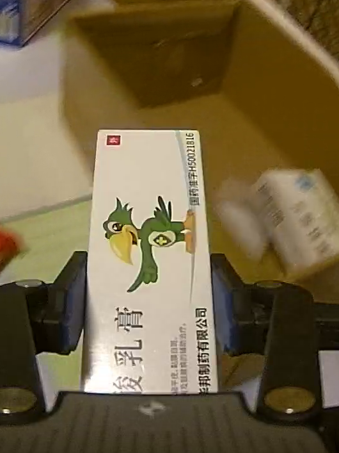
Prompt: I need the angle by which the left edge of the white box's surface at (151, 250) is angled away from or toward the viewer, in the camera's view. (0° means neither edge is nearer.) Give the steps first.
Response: Normal (right, down, forward): (0.04, -0.48, -0.88)
Result: 1 deg toward the viewer.

